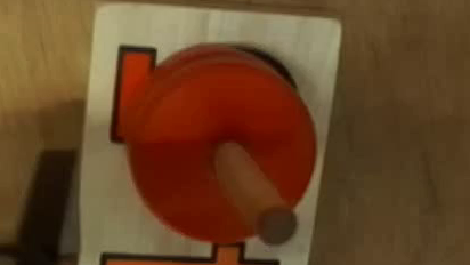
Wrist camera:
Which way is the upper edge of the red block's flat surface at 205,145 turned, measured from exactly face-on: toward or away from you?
toward
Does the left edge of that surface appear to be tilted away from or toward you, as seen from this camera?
toward
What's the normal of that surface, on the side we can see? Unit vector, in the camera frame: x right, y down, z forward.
[0.17, 0.30, -0.94]
